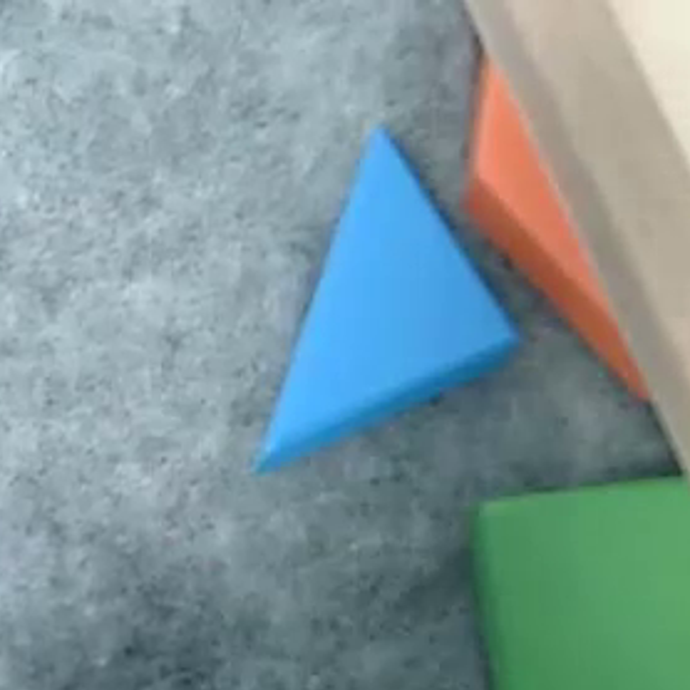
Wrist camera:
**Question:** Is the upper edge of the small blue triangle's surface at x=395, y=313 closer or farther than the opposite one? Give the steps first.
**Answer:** Normal (right, down, forward): [-0.03, -0.29, -0.96]
Result: farther

